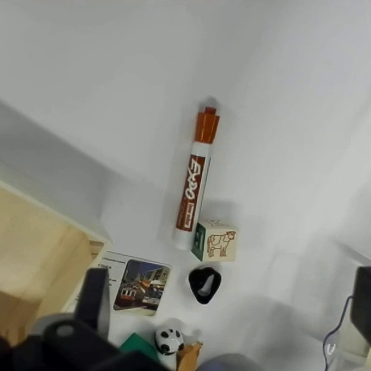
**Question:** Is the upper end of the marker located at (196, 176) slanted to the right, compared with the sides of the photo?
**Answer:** yes

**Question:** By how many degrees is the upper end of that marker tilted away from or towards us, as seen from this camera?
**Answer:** towards by 6°

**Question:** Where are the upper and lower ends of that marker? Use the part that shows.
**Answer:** (211, 100) and (181, 249)

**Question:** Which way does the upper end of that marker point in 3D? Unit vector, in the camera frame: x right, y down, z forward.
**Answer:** [0.19, -0.97, -0.13]

